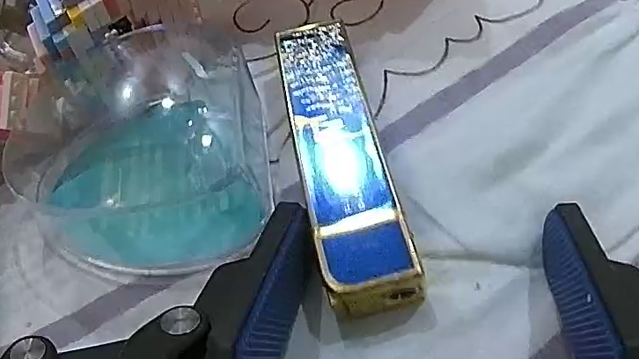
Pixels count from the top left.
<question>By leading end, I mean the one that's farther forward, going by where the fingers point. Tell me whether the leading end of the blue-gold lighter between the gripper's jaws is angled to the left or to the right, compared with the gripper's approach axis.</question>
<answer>Left.</answer>
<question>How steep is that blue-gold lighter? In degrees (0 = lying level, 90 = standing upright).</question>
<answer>6°.</answer>
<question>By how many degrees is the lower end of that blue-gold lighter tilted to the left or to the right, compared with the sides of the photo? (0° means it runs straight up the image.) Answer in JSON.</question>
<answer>{"direction": "right", "degrees": 14}</answer>
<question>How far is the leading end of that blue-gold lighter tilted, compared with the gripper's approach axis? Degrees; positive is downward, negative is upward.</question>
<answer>-28</answer>
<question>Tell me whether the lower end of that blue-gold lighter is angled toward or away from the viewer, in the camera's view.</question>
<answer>Toward.</answer>
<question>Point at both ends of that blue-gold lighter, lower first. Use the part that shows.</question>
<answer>(381, 312) and (309, 25)</answer>
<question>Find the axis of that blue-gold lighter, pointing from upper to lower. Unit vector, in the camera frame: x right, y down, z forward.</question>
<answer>[0.16, 0.77, -0.62]</answer>
